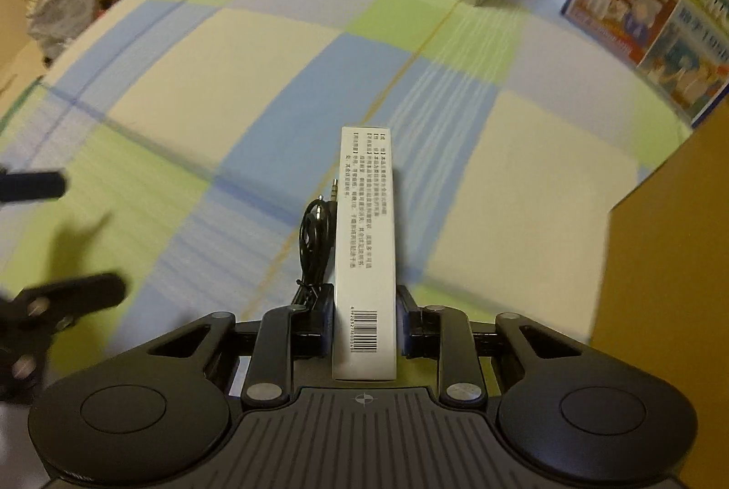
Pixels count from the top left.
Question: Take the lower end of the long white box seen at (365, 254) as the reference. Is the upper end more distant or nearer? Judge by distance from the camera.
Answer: More distant.

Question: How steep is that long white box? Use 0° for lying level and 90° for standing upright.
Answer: 8°.

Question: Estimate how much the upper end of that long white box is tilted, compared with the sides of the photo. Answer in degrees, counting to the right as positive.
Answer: -1

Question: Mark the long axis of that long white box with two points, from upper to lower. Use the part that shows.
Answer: (363, 126) and (366, 380)

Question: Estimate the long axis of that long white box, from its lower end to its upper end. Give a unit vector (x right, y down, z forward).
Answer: (-0.01, -0.89, 0.46)

